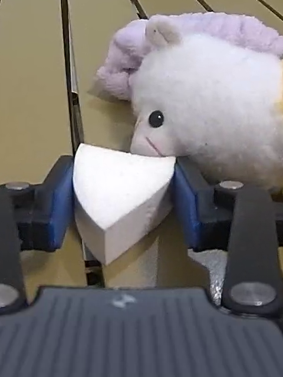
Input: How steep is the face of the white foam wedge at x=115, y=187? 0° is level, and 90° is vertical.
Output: 8 degrees
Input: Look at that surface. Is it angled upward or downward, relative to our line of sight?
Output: up
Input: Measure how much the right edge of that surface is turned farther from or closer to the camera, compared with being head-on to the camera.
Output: farther by 2 degrees
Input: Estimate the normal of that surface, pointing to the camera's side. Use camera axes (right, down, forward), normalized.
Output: [0.06, -0.62, -0.78]
